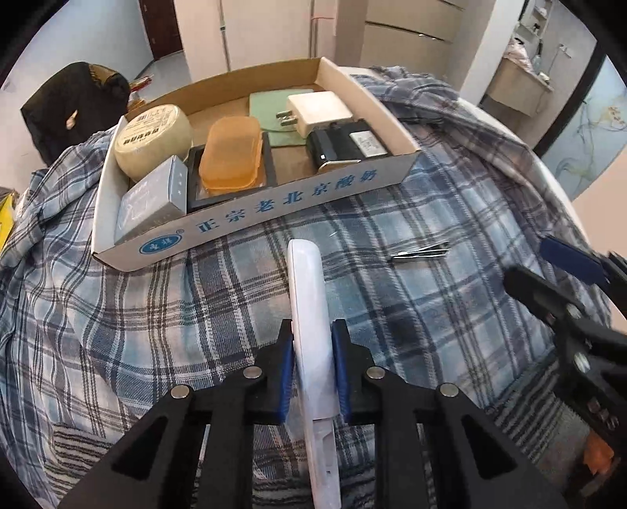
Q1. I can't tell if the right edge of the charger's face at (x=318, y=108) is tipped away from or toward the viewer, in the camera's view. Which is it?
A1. away

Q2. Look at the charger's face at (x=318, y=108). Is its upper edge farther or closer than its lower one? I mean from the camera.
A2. farther

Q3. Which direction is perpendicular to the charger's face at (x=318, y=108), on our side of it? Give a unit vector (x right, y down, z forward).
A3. (0.19, -0.27, -0.94)

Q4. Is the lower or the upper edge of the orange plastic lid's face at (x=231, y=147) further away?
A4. upper

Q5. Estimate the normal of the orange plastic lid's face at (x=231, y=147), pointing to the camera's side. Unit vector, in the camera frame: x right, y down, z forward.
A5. (0.16, -0.18, -0.97)

